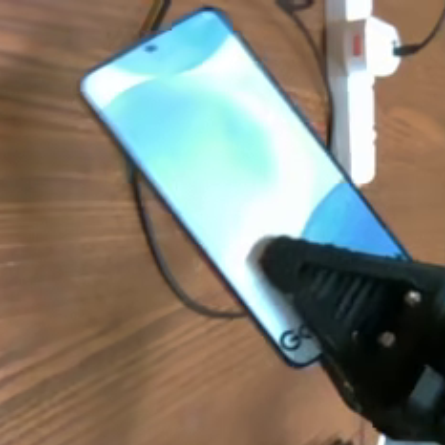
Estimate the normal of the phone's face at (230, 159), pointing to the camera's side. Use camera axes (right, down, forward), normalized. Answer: (0.03, -0.32, -0.95)
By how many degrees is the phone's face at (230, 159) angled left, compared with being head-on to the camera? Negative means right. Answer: -3
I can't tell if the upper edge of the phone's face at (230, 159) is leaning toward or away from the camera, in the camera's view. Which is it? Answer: away
